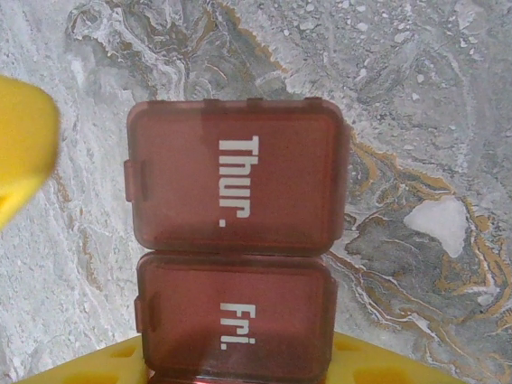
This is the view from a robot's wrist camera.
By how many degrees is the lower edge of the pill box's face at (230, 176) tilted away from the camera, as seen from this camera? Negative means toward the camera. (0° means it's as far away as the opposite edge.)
7
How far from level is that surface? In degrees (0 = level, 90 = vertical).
22 degrees
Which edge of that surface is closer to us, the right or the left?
right
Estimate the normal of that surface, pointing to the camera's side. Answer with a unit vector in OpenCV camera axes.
(-0.07, 0.15, -0.99)
